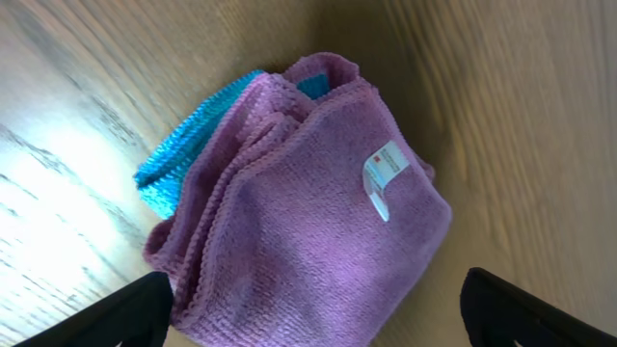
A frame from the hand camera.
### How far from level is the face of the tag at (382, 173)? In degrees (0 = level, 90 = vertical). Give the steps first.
Normal (right, down, forward): x=0.42, y=0.23, z=-0.88
Up: x=0.34, y=0.23, z=-0.91
Result: 5 degrees

